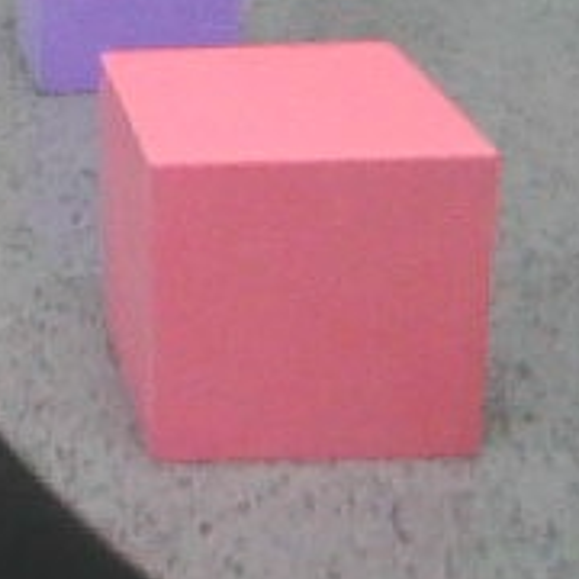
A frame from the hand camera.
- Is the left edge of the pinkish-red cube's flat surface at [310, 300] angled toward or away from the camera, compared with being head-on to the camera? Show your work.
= Normal (right, down, forward): x=0.21, y=0.46, z=-0.86
Result: Toward the camera.
